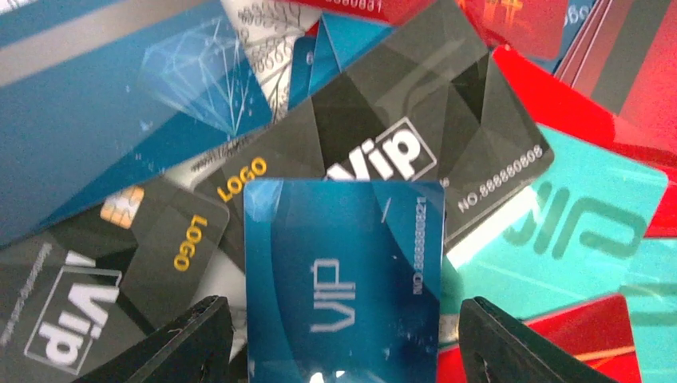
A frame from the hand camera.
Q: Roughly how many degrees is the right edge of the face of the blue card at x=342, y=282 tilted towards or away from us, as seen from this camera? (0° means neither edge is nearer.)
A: away by 4 deg
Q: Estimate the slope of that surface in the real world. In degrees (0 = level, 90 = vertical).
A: 2 deg
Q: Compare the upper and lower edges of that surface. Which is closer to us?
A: upper
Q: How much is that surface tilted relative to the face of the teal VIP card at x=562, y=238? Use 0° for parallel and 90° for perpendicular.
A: 3 deg
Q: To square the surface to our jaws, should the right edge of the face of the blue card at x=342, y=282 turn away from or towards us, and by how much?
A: turn it towards us by 4 deg
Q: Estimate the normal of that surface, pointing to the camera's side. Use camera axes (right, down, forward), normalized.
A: [0.05, 0.08, -1.00]
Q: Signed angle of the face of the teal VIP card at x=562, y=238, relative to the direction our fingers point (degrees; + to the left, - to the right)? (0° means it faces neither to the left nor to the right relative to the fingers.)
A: -5
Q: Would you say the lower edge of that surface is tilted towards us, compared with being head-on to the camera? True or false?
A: false
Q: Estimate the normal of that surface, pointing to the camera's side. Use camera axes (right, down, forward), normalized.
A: [0.07, 0.12, -0.99]
